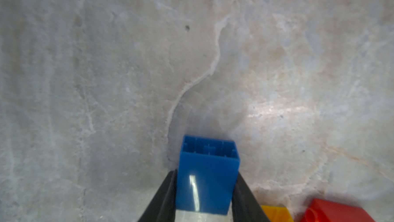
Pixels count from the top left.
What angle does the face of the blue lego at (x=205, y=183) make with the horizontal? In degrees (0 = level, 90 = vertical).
5°

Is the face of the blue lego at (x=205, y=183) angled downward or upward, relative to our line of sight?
down

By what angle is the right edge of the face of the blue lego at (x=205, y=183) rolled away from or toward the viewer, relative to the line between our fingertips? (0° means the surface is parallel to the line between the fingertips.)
toward by 3°

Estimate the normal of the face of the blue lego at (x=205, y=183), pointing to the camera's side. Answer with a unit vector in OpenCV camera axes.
(-0.08, 0.35, -0.93)

